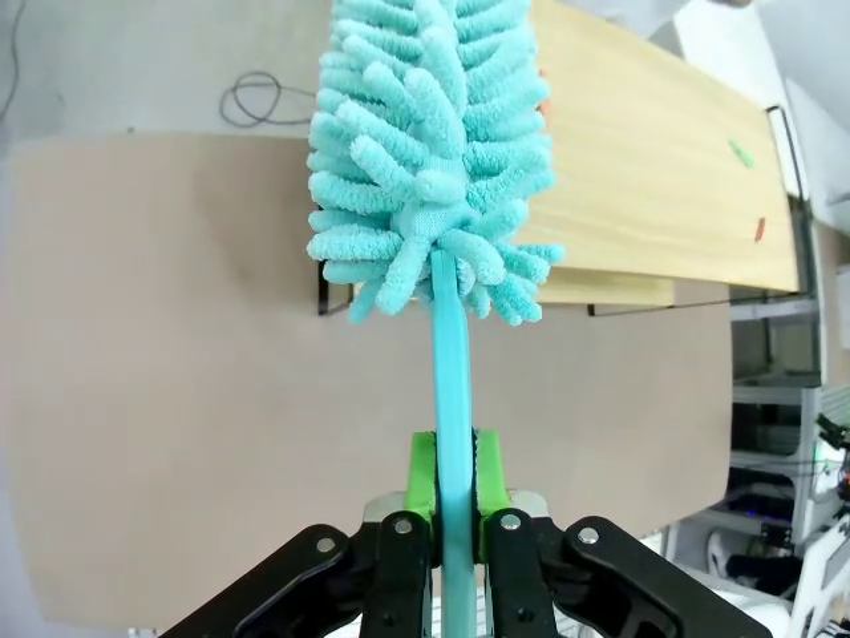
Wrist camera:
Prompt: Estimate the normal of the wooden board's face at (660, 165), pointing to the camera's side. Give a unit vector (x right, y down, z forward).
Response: x=0.36, y=-0.07, z=-0.93

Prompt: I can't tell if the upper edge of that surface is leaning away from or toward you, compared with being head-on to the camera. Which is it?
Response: Away from me

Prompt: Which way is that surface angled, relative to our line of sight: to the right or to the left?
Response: To the right

